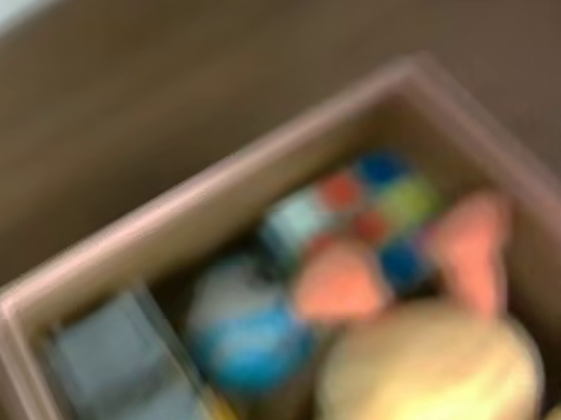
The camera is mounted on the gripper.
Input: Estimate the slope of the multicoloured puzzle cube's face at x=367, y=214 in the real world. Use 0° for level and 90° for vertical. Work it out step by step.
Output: Normal (right, down, forward): x=0.07, y=-0.42, z=-0.90
Up: x=0.09, y=-0.42, z=-0.91
Result: 1 degree.
